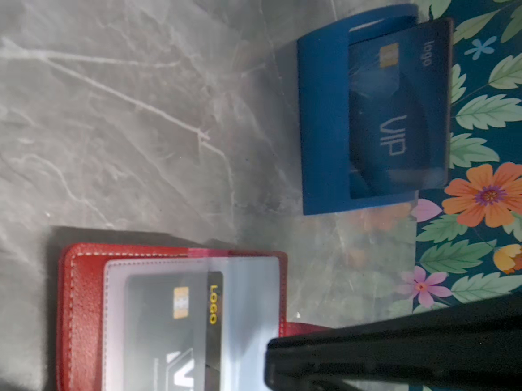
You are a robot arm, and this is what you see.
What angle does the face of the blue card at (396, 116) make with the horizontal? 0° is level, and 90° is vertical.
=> 56 degrees
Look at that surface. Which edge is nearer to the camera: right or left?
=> Left
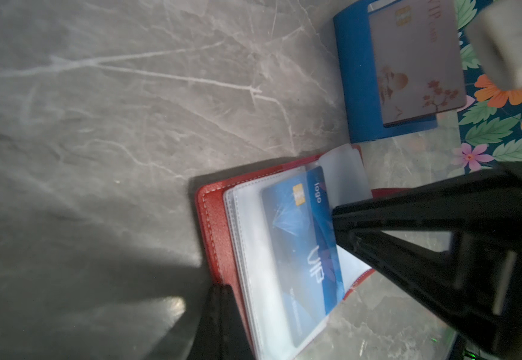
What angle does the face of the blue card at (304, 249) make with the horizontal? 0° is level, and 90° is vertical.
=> 2 degrees
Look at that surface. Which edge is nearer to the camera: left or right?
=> Left
